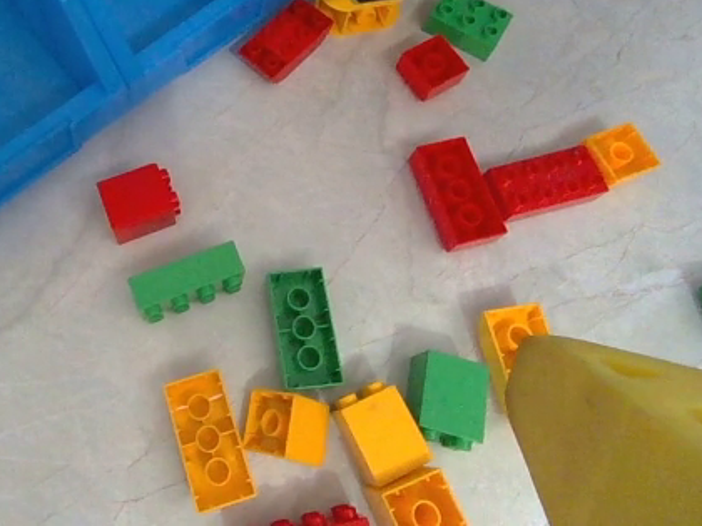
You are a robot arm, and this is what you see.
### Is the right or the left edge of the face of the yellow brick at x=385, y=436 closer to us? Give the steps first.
Normal (right, down, forward): [0.21, -0.26, -0.94]
Result: left

